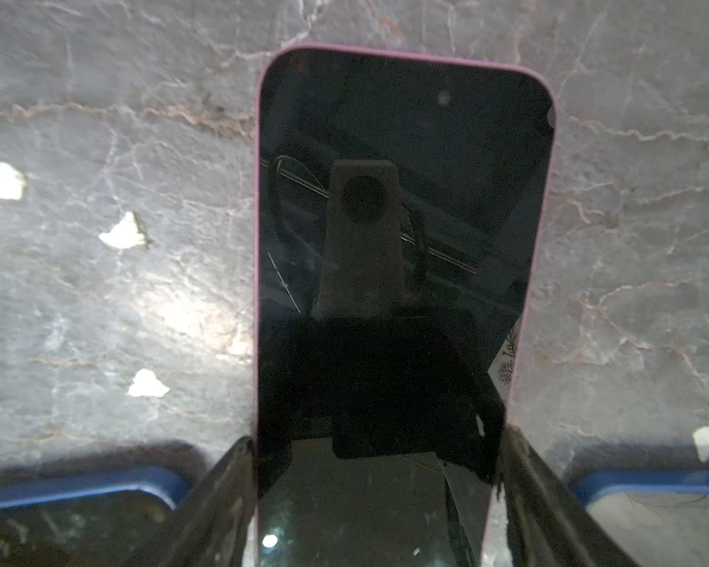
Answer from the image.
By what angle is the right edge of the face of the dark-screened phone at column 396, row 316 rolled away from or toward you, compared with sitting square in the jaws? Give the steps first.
Normal (right, down, forward): [0.01, 0.20, -0.98]
Line between the fingertips: [1.00, 0.00, -0.06]
Result: 4° away

